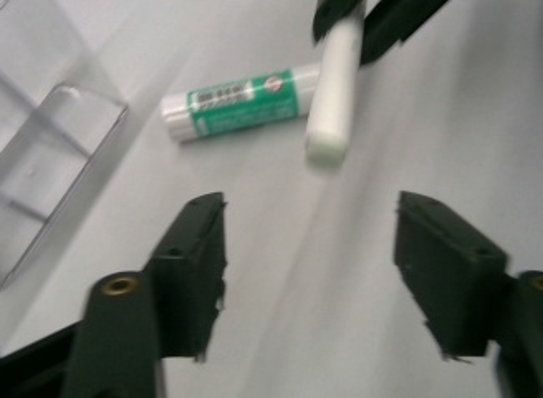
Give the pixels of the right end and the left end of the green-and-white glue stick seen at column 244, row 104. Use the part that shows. column 323, row 85 and column 165, row 124
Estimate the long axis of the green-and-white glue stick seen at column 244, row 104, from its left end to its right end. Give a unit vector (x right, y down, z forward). (0.97, -0.23, -0.01)
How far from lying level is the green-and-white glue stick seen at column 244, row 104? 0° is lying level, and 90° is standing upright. 1 degree
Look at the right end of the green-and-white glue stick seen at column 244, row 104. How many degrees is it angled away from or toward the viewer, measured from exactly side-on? 1 degree toward
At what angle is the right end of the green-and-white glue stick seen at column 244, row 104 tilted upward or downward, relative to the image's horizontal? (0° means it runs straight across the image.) 14 degrees up
